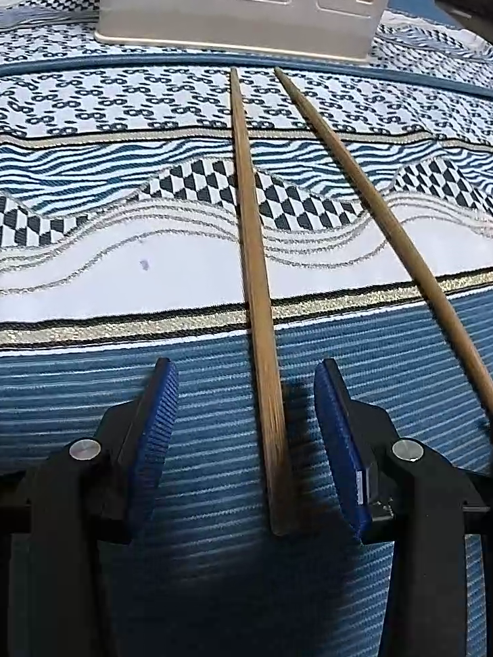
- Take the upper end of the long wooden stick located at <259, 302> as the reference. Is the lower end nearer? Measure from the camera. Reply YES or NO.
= YES
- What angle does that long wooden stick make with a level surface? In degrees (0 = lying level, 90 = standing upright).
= 1 degree
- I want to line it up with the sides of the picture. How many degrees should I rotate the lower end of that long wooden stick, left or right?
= Turn it 7 degrees left
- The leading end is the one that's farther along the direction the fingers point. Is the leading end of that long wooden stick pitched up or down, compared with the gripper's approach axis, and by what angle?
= 42 degrees up
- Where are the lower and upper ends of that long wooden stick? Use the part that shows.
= <284, 534> and <231, 68>
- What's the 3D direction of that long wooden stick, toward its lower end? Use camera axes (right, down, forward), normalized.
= [0.09, 0.91, -0.41]
